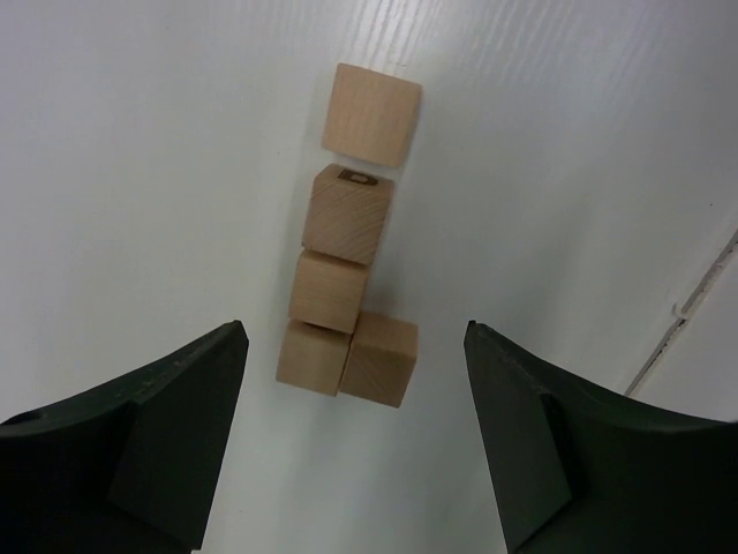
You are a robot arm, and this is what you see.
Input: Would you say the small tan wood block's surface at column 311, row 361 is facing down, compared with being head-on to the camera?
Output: yes
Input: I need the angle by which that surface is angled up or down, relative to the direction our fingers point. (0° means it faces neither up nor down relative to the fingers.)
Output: 27 degrees up
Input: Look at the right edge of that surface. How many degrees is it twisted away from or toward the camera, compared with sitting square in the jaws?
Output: 6 degrees toward the camera
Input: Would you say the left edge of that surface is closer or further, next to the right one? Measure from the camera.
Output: further
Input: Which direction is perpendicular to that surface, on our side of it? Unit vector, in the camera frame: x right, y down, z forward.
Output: [-0.11, 0.39, -0.91]
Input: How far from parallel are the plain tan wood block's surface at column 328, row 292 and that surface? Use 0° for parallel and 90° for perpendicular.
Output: 1 degree
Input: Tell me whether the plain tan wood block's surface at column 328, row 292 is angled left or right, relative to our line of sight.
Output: left
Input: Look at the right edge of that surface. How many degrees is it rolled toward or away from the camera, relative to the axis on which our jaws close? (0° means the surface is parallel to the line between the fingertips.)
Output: 6 degrees toward the camera
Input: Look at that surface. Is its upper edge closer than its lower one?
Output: yes
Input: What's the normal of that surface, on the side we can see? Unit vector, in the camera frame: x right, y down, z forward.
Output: [-0.10, 0.39, -0.91]
